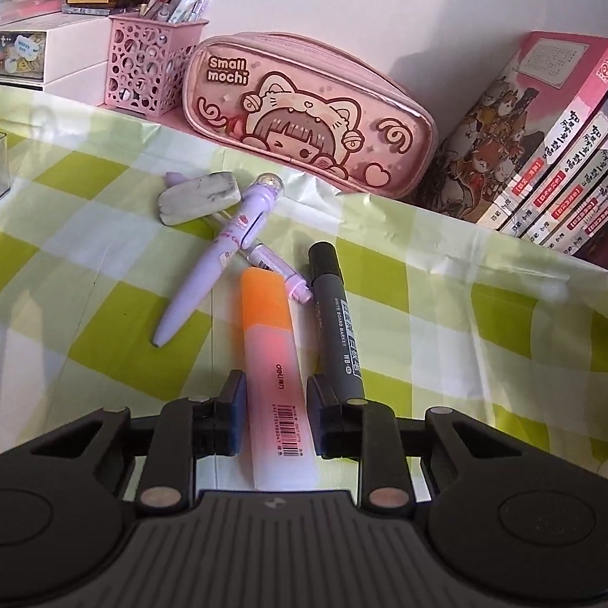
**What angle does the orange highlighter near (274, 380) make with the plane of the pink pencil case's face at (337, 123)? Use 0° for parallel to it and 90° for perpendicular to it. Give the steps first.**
Ends: lower (287, 492); upper (261, 266)
Axis, upper to lower (right, down, forward): (0.15, 0.76, -0.63)
Other normal: (-0.08, 0.66, -0.75)
Result: 74 degrees.

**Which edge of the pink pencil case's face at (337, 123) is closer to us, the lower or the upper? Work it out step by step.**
Normal (right, down, forward): (-0.08, 0.66, -0.75)
Result: Upper.

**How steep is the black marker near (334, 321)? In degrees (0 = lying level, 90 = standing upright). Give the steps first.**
Ends: upper (319, 242); lower (347, 400)
Axis, lower to upper (right, down, forward): (-0.09, -0.74, 0.67)
Up: (0.31, -0.66, -0.69)
Result: 0 degrees.

